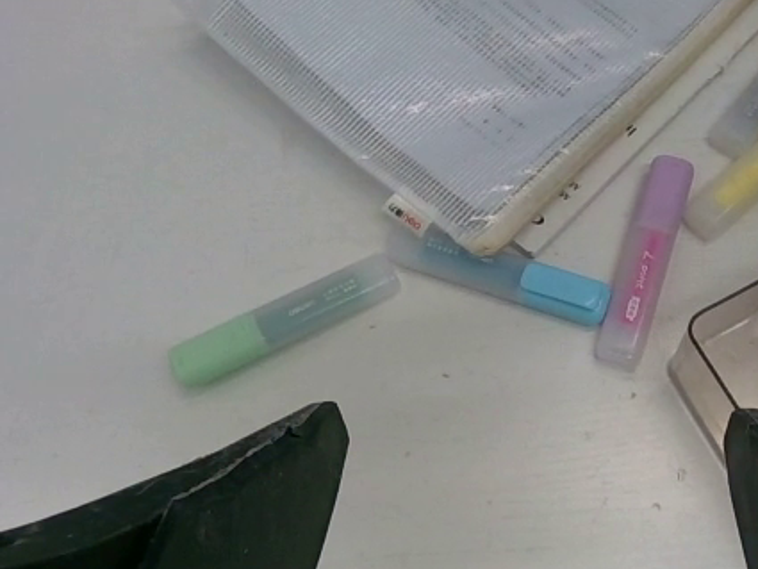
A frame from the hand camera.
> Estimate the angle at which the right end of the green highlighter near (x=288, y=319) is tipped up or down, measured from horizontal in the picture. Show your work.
Ends: right (x=393, y=268); left (x=174, y=374)
Result: Up by 26°
